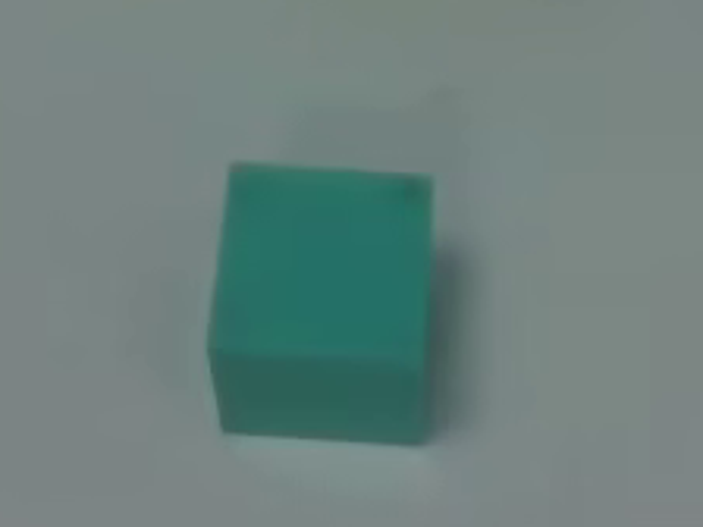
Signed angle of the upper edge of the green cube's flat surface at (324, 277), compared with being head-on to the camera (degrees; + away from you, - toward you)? 26
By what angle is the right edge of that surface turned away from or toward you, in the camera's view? Toward by 2°.
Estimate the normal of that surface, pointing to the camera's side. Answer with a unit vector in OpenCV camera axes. (-0.02, -0.45, -0.89)
